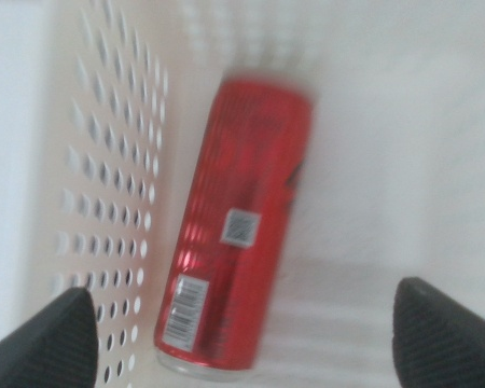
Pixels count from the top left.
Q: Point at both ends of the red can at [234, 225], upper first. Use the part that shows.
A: [269, 81] and [199, 376]
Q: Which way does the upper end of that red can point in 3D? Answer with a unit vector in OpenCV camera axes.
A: [0.23, -0.97, 0.10]
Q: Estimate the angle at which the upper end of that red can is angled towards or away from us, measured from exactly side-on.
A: Away from us by 2°
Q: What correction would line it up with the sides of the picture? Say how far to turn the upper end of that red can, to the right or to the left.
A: Turn it to the left by 13°
